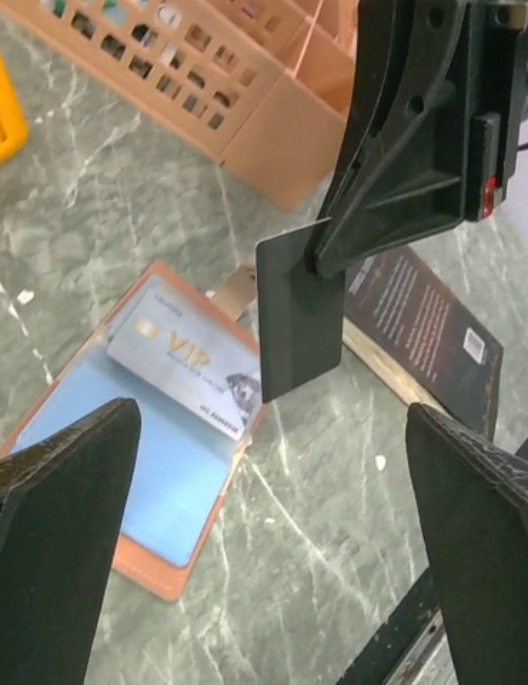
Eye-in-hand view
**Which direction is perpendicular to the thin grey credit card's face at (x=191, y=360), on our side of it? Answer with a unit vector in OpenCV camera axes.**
[0.54, -0.41, -0.74]

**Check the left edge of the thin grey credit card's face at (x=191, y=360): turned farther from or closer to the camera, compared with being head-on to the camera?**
closer

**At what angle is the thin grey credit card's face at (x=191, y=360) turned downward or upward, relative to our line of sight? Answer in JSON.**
{"direction": "up", "degrees": 26}

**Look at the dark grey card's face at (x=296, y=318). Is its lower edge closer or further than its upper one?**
further

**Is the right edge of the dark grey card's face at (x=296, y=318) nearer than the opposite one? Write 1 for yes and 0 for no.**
0

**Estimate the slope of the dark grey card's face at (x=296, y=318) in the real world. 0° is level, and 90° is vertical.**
45°

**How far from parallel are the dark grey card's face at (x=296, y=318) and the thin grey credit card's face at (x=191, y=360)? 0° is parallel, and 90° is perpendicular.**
46°

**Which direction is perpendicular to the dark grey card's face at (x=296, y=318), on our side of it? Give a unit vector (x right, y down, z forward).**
[0.65, 0.35, -0.68]

